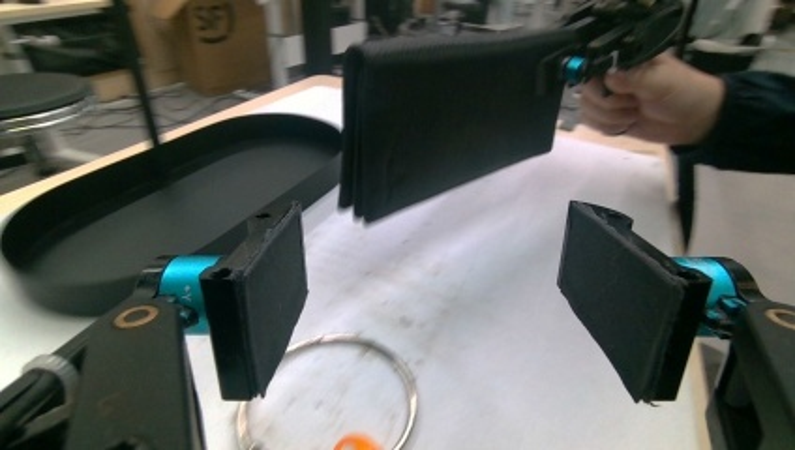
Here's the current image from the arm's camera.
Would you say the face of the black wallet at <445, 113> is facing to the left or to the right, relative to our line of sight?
To the right
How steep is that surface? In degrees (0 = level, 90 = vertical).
85°
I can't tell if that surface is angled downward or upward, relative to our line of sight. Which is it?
Downward
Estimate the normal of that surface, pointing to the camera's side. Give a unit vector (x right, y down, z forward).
(0.63, 0.41, -0.67)
